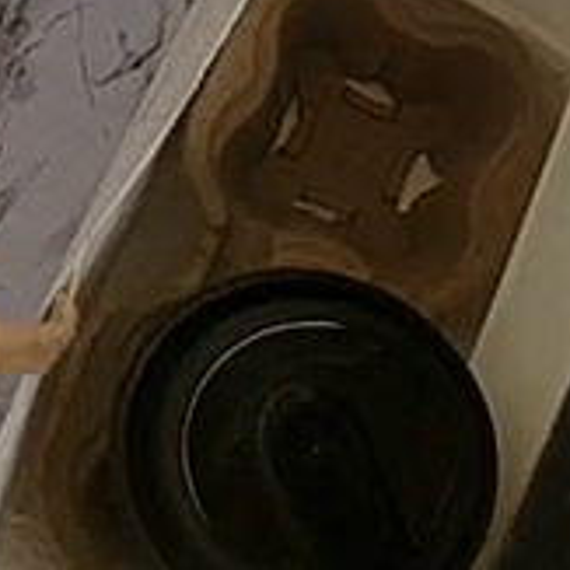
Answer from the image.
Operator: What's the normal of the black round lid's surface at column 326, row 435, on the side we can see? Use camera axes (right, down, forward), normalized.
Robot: x=0.26, y=-0.21, z=-0.94
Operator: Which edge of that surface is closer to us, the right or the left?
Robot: The left edge.
